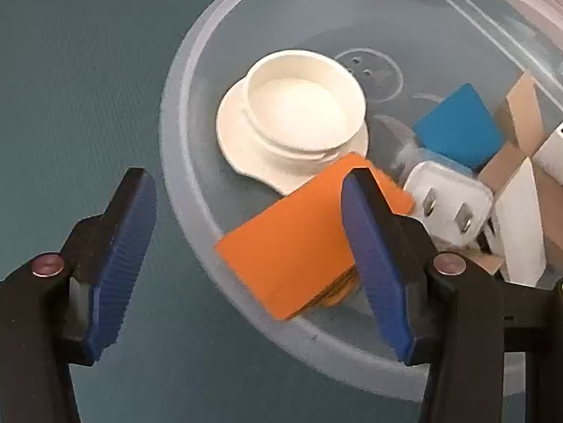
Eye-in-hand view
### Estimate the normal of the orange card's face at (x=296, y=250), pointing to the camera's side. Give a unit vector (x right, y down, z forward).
[-0.03, -0.41, -0.91]

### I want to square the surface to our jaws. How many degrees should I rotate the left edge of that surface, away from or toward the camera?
turn it toward the camera by 6°

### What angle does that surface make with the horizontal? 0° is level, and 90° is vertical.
7°

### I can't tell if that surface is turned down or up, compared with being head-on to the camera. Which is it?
up

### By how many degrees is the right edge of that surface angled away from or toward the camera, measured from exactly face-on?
0°

